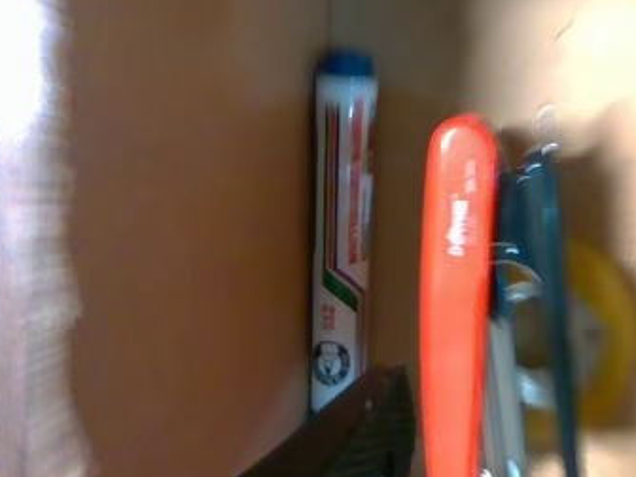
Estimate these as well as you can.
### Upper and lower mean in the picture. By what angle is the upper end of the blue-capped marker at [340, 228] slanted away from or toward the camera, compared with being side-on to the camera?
Toward the camera by 14°.

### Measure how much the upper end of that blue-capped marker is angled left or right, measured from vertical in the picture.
Right by 2°.

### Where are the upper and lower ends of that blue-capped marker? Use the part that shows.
[346, 48] and [335, 415]

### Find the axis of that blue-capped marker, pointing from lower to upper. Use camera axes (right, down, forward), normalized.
(0.01, -0.97, -0.24)

